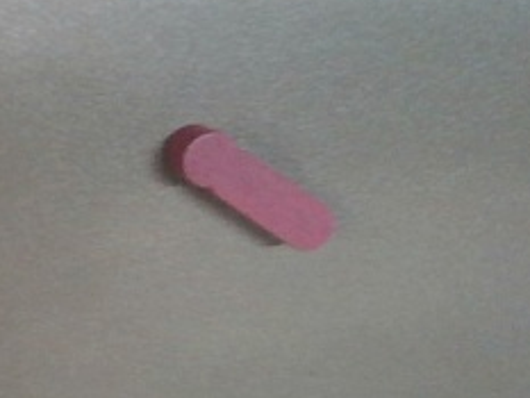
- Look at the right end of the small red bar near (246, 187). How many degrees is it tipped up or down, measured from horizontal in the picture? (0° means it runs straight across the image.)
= 33 degrees down.
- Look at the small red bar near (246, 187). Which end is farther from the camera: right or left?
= The right end.
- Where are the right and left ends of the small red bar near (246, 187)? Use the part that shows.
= (328, 241) and (169, 136)
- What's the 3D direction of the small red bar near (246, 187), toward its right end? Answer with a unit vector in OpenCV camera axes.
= (0.72, 0.51, 0.47)
